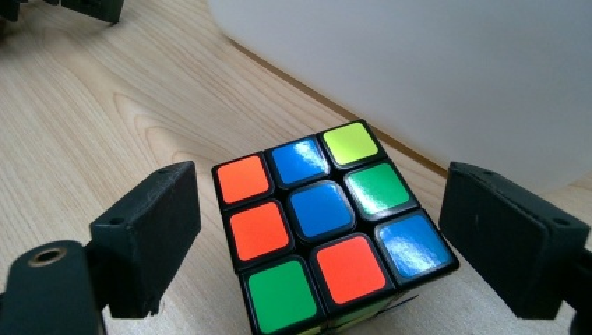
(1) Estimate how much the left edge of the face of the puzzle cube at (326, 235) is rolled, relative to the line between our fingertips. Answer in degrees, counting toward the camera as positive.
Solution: -4
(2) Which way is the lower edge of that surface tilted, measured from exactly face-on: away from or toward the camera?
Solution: Toward the camera
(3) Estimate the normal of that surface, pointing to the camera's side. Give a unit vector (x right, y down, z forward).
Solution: x=-0.05, y=-0.55, z=-0.84
